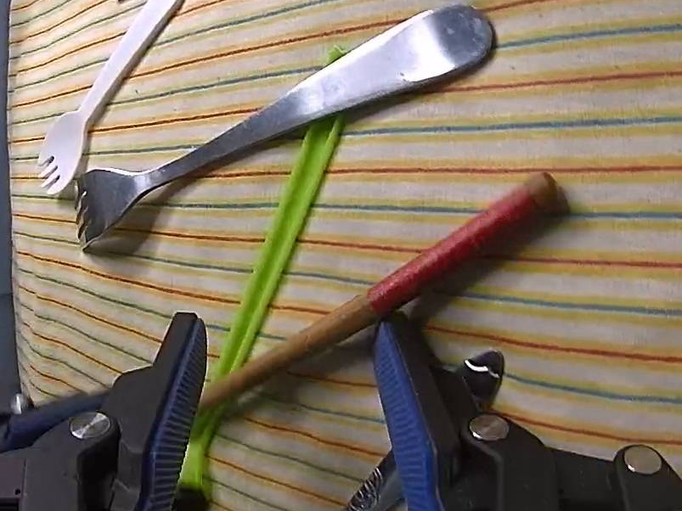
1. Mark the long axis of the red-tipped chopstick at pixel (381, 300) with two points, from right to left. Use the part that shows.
(559, 184) and (196, 403)
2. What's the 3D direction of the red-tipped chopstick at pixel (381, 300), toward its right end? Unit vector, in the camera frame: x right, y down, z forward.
x=0.72, y=-0.49, z=-0.49
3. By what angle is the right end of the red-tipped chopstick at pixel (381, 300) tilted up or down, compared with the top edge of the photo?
31° up
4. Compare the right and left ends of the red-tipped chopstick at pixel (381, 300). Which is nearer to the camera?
the right end
